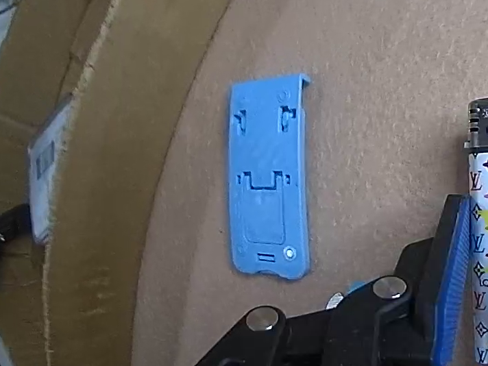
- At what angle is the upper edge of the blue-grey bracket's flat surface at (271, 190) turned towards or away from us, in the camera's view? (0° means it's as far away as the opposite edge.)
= 1° away
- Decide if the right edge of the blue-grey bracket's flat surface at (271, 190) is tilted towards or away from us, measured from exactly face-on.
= towards
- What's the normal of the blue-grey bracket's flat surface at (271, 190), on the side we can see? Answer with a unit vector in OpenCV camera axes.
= x=-0.64, y=-0.04, z=-0.77
